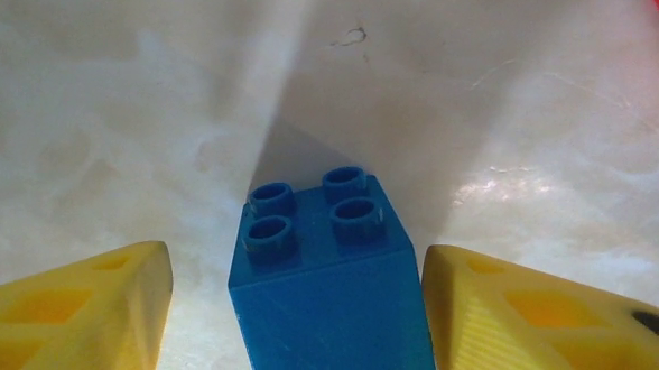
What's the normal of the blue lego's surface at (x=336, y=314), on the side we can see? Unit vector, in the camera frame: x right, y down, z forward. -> x=0.10, y=0.33, z=-0.94
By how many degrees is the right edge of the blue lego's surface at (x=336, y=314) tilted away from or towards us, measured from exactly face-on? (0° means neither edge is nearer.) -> 7° away from us.
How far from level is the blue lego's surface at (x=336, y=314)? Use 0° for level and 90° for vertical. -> 4°.
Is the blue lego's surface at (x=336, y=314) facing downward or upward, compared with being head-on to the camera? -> Downward.
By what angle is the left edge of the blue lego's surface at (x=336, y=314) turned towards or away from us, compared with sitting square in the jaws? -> 1° towards us.
